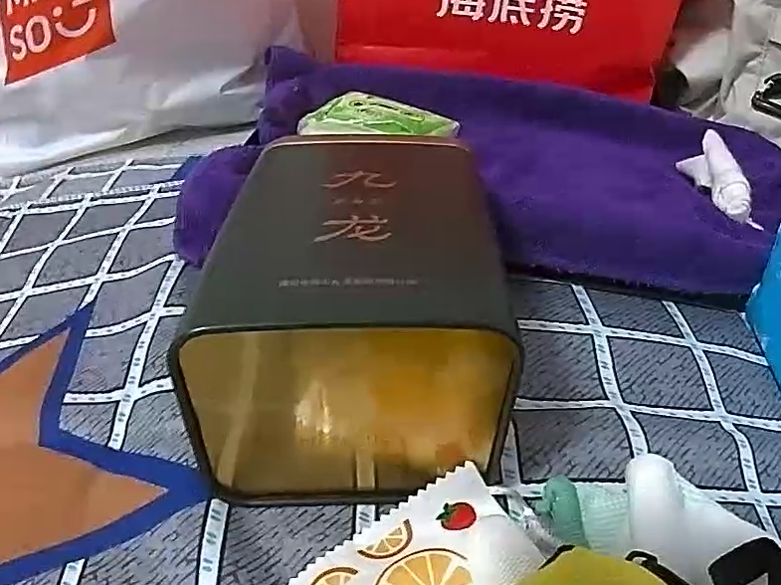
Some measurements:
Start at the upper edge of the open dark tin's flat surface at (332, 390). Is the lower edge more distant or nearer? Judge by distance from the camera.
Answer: More distant
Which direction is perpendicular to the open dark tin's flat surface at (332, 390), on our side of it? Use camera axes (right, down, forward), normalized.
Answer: (-0.03, 0.58, -0.82)
